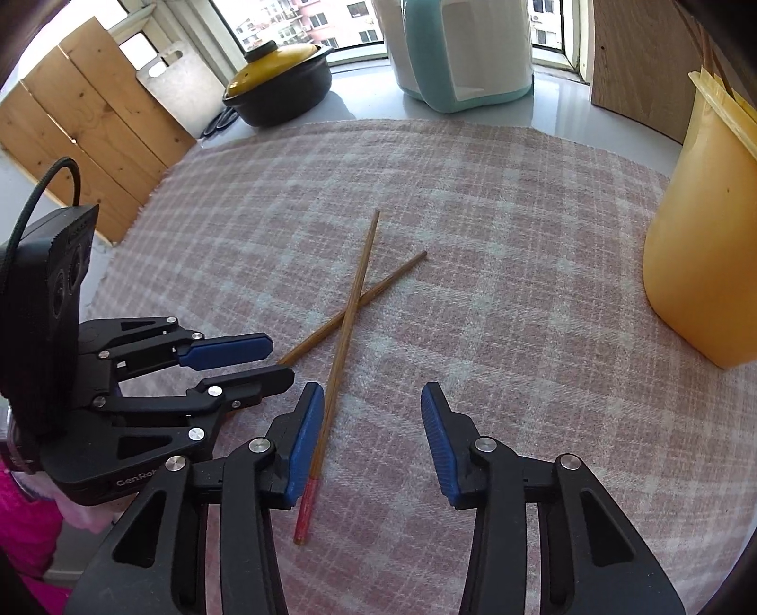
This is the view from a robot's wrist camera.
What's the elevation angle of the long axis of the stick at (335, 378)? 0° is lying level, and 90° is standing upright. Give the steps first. Ends: lower (300, 545); upper (376, 210)
Axis, upper to lower (right, down, forward): [-0.19, 0.92, -0.35]
Up: [-0.26, -0.40, -0.88]
Result: 0 degrees
